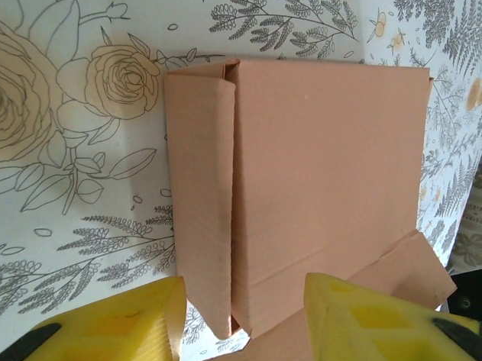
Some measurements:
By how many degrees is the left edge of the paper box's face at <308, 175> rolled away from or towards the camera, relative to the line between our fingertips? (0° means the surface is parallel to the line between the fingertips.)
38° towards
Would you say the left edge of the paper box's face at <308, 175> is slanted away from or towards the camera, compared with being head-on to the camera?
Towards
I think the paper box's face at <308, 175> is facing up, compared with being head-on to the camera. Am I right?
No
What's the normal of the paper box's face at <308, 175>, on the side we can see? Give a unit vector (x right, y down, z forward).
(0.62, 0.19, -0.76)
